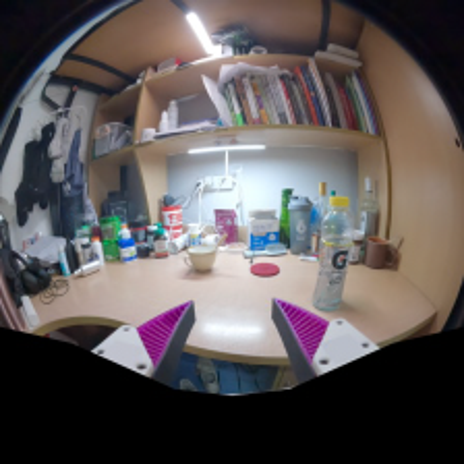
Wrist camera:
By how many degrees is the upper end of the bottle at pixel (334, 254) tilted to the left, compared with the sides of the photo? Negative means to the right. -7
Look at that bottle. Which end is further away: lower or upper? Lower.
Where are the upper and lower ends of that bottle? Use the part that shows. (338, 197) and (323, 310)
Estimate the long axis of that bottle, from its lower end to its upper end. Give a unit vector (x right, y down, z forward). [0.01, -0.99, -0.14]
